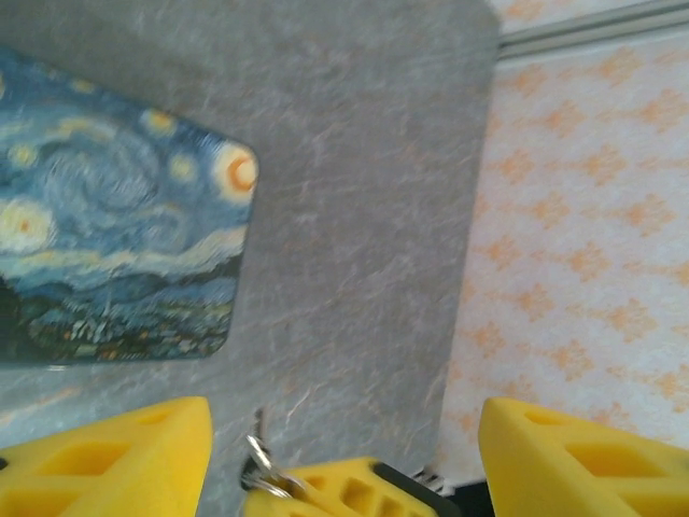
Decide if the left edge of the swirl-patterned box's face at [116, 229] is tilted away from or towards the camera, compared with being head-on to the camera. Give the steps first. Normal (right, down, forward): [0.75, 0.13, -0.65]
Result: towards
